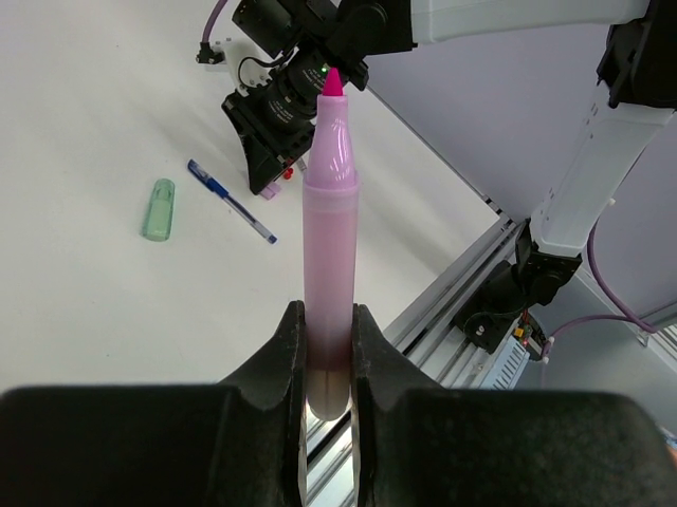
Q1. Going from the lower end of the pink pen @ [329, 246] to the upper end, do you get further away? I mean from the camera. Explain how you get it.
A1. Ends: upper [331, 69]; lower [328, 419]
Axis, lower to upper (right, down, forward): x=0.02, y=-0.92, z=-0.39
Result: No.

